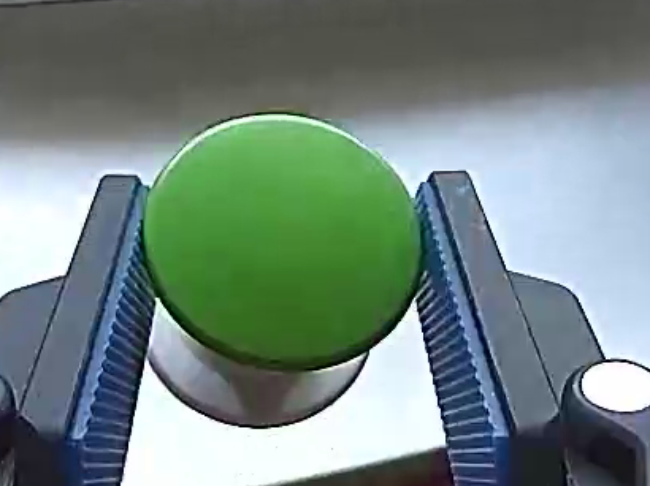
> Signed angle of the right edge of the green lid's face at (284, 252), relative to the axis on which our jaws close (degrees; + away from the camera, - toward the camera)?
3
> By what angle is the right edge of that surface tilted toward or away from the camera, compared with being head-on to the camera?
away by 4°
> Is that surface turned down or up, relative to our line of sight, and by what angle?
up by 20°
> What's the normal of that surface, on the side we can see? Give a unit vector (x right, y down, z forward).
(0.11, -0.36, -0.93)
